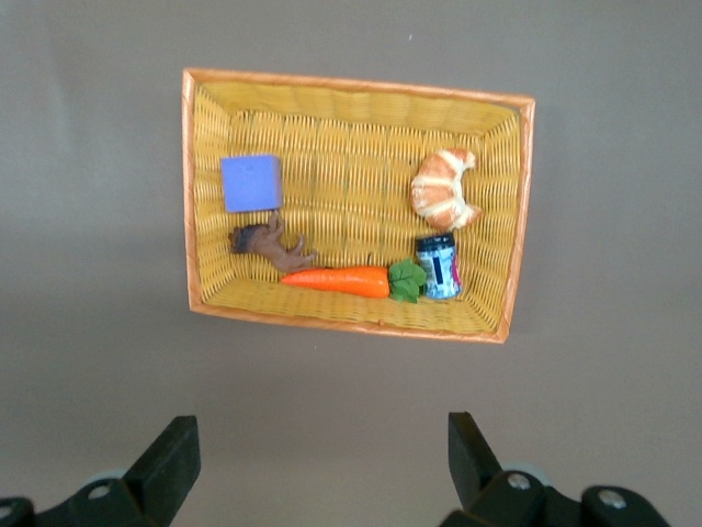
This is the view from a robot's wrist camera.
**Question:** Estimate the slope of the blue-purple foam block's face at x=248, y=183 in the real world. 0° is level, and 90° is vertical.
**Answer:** 2 degrees

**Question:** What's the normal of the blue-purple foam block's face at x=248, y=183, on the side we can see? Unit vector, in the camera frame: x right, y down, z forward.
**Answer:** x=-0.03, y=0.16, z=-0.99

